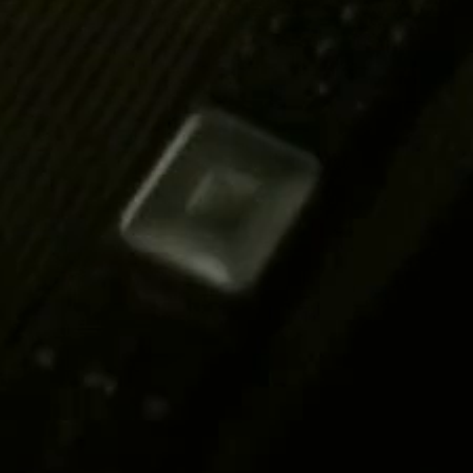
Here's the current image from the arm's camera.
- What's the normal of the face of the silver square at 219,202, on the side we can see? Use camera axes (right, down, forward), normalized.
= (-0.24, -0.09, -0.97)
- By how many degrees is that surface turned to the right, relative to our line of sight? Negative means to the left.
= -14
